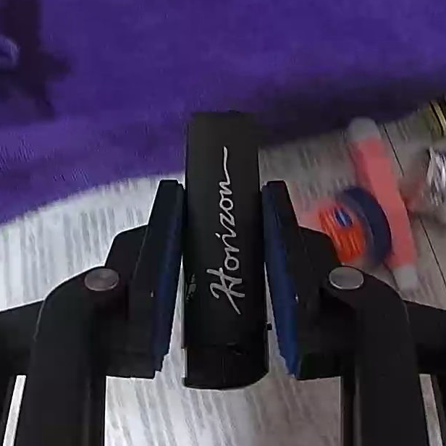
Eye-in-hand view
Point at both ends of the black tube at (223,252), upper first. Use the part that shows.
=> (217,112) and (230,389)
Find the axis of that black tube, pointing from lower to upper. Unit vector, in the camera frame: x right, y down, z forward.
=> [-0.04, -0.95, 0.31]
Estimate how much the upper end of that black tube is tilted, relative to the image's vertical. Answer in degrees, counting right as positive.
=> -3
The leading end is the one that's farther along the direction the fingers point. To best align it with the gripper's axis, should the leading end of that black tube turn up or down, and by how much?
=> turn it 38° down
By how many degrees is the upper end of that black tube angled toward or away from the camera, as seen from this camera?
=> 16° away from the camera
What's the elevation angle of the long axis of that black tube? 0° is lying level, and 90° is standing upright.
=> 0°
